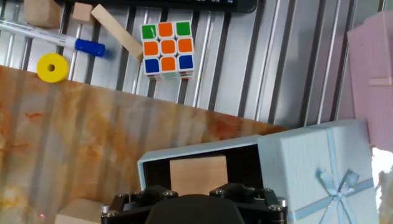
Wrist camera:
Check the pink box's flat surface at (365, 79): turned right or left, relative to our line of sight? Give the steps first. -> Normal (right, down, forward): [-1.00, 0.09, 0.01]
Result: Left
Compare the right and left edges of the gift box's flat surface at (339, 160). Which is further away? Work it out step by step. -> Normal (right, down, forward): [0.49, -0.08, -0.87]
Result: The right edge
